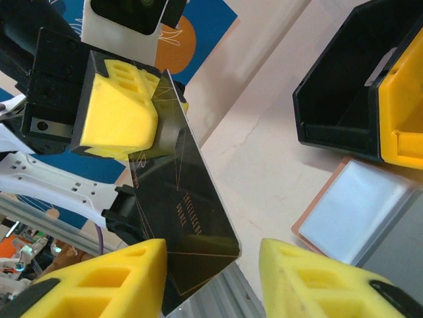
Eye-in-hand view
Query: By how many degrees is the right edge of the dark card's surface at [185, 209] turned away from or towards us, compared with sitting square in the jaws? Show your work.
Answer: Normal (right, down, forward): (-0.69, -0.13, -0.71)
Line between the fingertips: (1.00, 0.01, 0.00)
Result: towards by 44°
